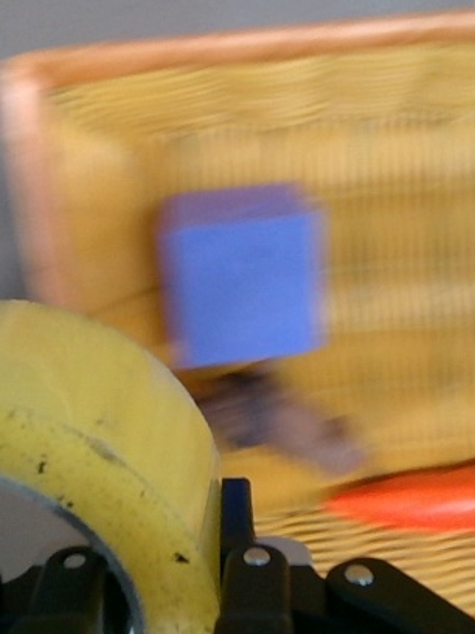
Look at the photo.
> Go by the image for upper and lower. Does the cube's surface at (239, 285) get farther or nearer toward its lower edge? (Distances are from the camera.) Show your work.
Normal (right, down, forward): x=0.03, y=0.32, z=-0.95
Result: farther
